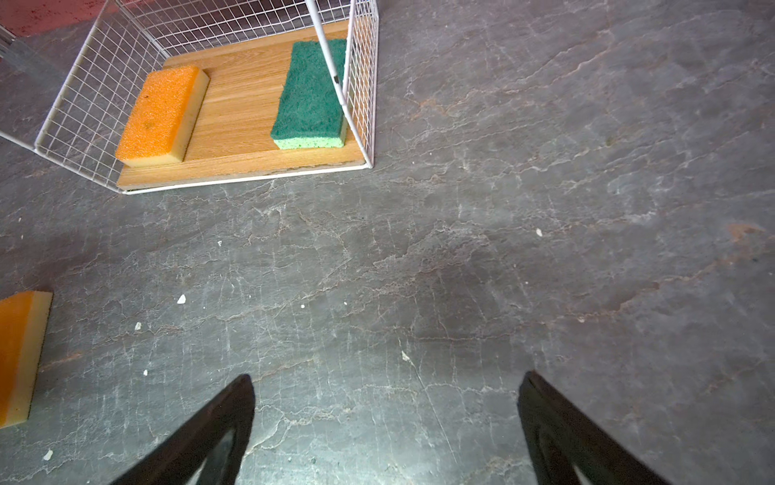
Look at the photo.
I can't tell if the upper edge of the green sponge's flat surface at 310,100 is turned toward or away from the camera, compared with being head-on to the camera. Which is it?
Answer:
Away
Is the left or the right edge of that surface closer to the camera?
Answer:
Right
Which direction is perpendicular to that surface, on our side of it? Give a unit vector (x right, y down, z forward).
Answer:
(-0.19, -0.35, -0.92)
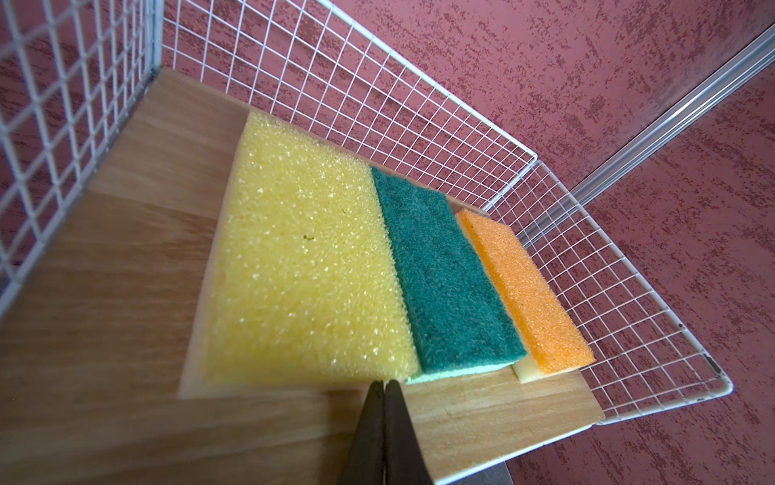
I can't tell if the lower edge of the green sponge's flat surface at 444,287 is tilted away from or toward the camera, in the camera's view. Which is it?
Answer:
Toward
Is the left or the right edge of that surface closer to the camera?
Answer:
Left
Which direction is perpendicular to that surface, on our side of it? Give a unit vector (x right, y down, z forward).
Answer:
(0.54, -0.60, -0.59)
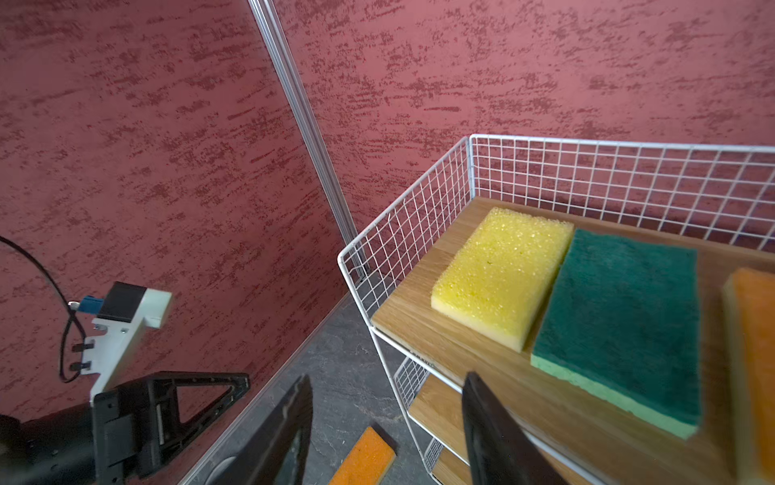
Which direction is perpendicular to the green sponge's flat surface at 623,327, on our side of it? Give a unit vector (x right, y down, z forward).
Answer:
(-0.24, -0.77, -0.59)
